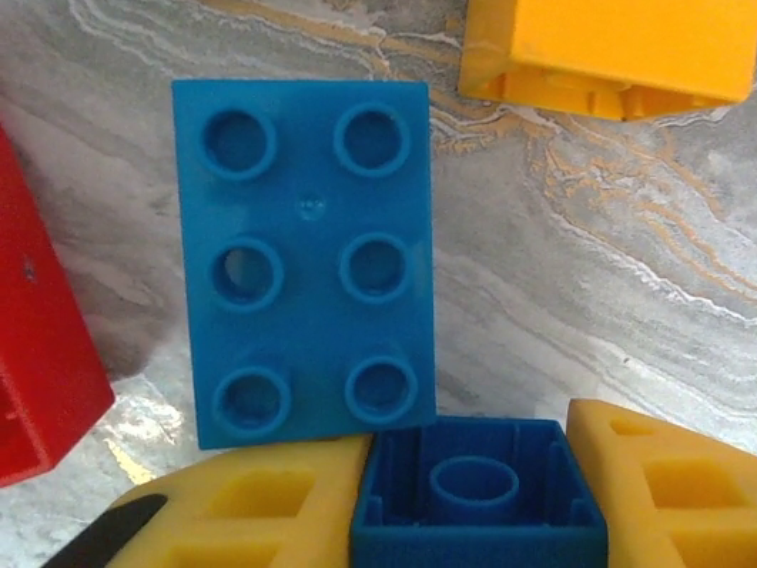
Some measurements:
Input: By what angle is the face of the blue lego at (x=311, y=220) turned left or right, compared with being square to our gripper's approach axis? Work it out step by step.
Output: Normal (right, down, forward): (0.06, 0.20, -0.98)
Fingers: (0.14, -0.52, 0.84)
Result: 13 deg right
